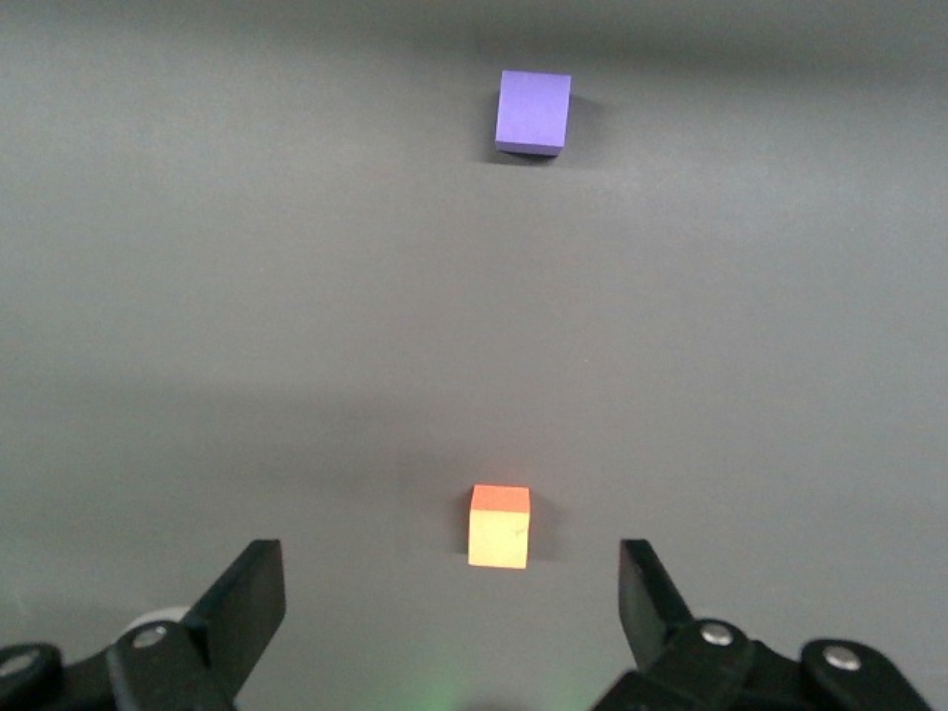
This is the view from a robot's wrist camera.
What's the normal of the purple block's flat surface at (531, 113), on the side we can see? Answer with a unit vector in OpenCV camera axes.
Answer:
(-0.10, 0.18, -0.98)
